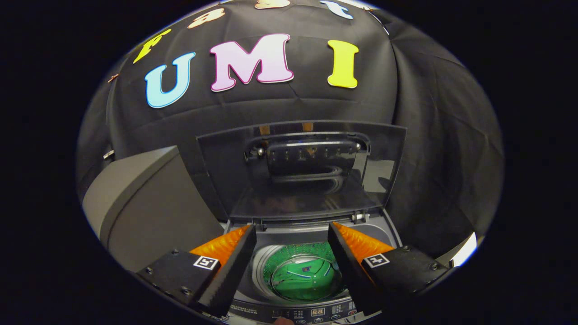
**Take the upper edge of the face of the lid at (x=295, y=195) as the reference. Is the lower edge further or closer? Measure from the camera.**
Further.

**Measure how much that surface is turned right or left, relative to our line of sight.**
3 deg right.

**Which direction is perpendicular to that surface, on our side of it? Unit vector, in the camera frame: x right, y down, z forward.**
x=0.00, y=0.45, z=-0.89

